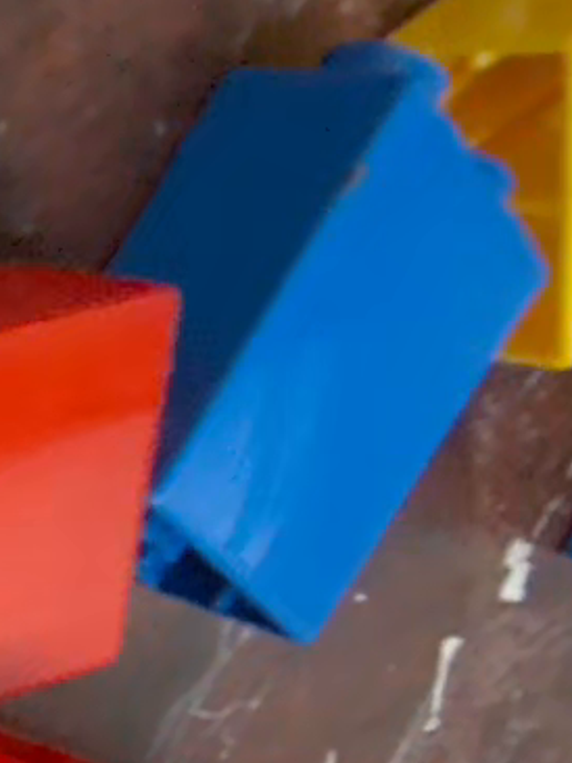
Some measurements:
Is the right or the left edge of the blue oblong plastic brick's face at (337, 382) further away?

Right

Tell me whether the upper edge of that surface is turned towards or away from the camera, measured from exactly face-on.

Towards

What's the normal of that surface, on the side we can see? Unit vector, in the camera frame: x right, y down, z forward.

[0.83, 0.24, -0.50]

